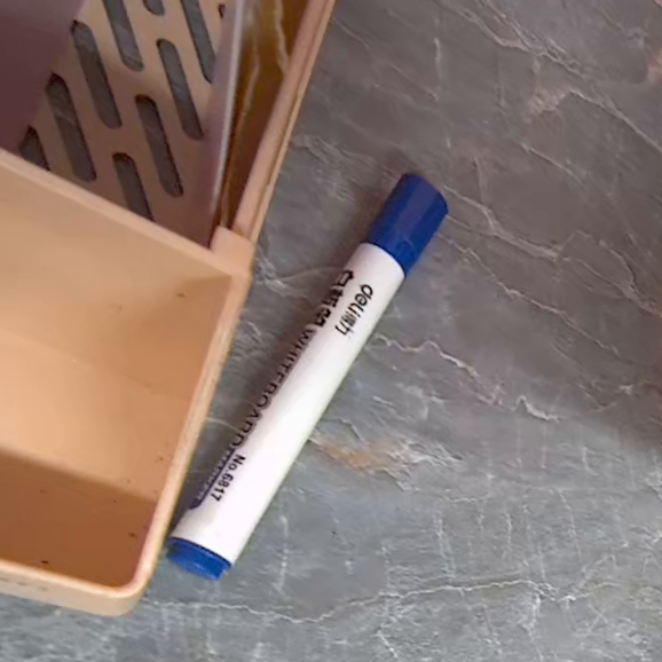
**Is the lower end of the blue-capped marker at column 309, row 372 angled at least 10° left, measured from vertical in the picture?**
yes

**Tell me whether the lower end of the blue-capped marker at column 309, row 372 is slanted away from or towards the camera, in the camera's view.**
towards

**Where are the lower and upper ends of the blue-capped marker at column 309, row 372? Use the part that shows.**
column 187, row 570 and column 428, row 182

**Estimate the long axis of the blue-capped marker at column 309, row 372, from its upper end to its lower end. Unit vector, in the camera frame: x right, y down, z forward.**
(-0.49, 0.76, -0.42)

